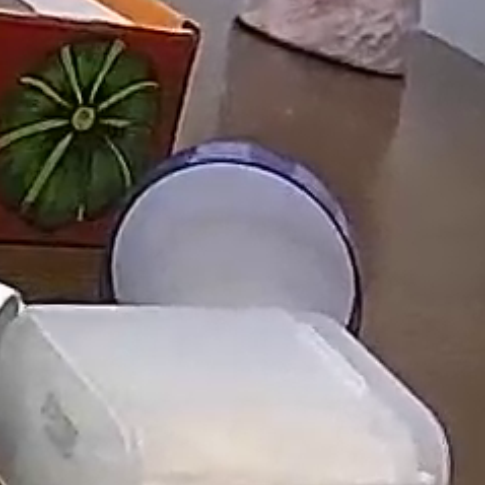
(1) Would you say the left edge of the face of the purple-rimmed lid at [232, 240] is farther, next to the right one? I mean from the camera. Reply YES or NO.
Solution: YES
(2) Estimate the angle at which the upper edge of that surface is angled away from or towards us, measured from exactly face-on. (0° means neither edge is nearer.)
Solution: Towards by 23 deg
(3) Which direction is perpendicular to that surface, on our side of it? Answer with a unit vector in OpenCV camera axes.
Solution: (-0.23, 0.38, -0.89)
